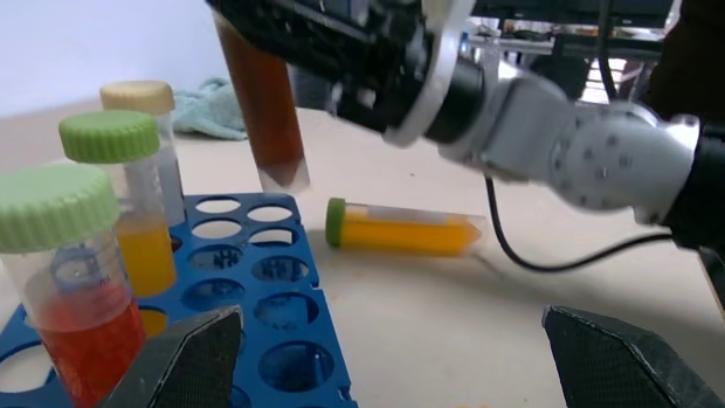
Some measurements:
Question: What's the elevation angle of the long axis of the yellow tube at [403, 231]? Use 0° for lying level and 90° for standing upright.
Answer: 1 deg.

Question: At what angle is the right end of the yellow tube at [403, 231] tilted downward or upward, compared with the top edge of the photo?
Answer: 5 deg down.

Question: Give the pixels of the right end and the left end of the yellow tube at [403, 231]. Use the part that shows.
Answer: [482, 238] and [326, 225]

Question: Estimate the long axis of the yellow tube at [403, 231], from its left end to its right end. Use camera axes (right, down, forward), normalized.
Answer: [1.00, 0.09, 0.02]

